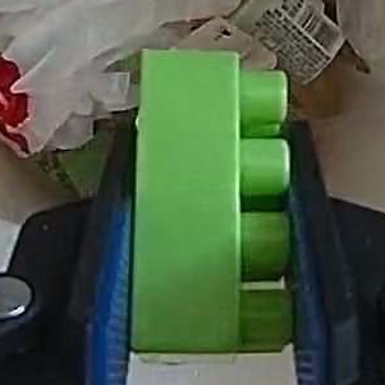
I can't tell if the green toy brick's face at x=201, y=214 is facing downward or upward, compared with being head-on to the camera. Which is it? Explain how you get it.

Normal (right, down, forward): x=-0.05, y=-0.30, z=-0.95
Result: up

